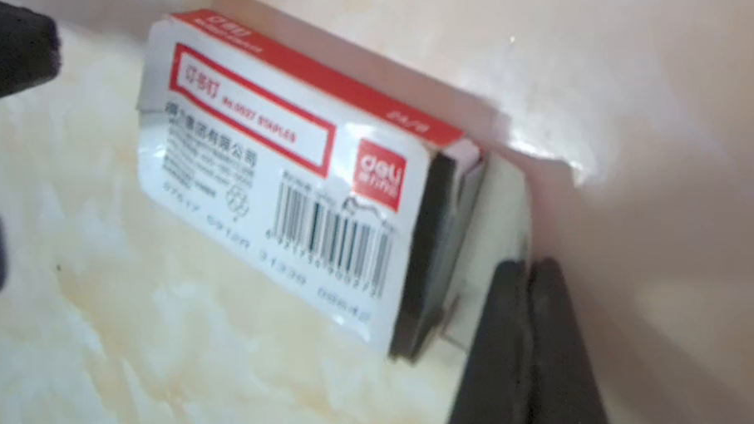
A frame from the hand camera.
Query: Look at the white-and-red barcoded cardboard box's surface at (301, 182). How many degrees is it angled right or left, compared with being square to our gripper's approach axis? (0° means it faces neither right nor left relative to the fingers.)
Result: left by 24°
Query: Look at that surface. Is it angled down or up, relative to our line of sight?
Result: down
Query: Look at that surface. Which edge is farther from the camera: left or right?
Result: left
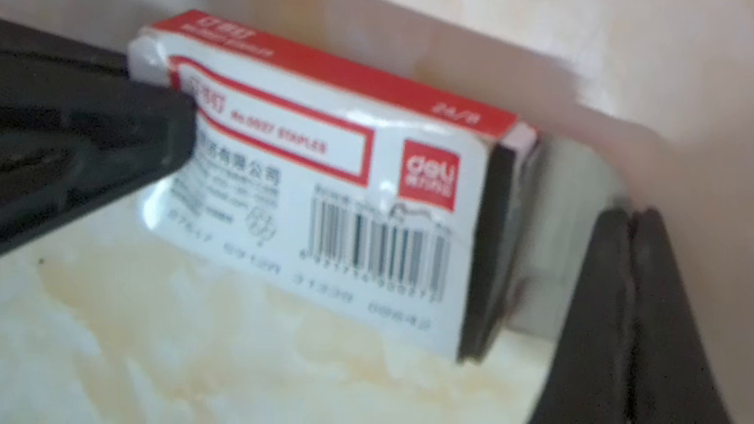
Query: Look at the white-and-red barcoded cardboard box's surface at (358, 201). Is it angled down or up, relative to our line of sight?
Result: down
